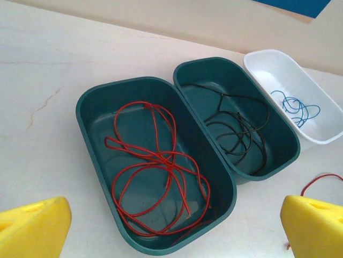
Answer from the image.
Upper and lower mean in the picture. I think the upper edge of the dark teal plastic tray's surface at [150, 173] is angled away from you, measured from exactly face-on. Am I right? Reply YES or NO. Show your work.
Normal (right, down, forward): [0.25, -0.52, -0.82]
Result: YES
